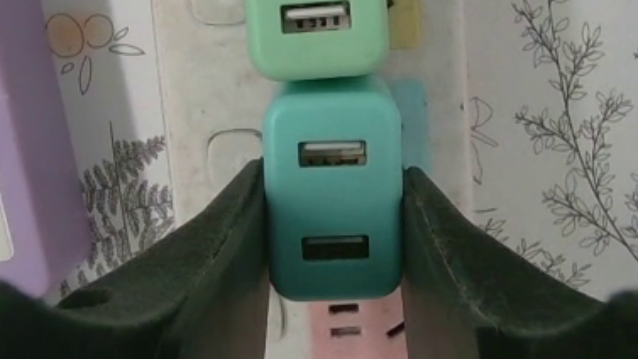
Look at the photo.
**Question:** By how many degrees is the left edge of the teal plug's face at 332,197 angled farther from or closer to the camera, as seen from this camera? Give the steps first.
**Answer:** Normal (right, down, forward): (-0.04, 0.22, -0.97)
Result: 1 degree farther from the camera

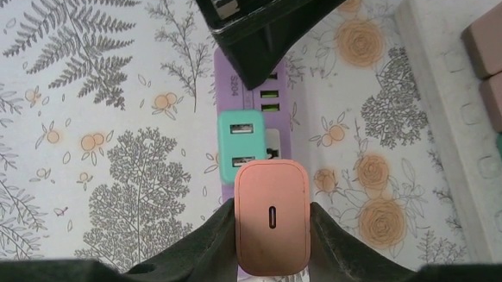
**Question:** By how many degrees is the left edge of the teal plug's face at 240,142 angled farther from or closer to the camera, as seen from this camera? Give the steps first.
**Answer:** Normal (right, down, forward): (0.06, -0.16, -0.99)
Result: 2 degrees closer to the camera

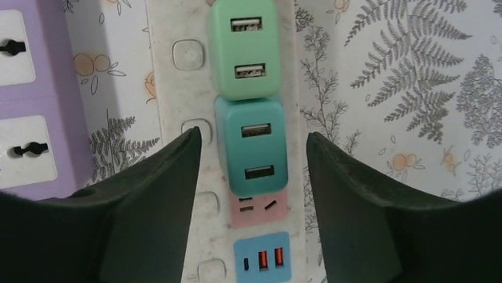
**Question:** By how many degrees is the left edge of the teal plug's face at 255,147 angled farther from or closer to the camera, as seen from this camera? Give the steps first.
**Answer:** Normal (right, down, forward): (0.19, 0.27, -0.94)
Result: 13 degrees closer to the camera

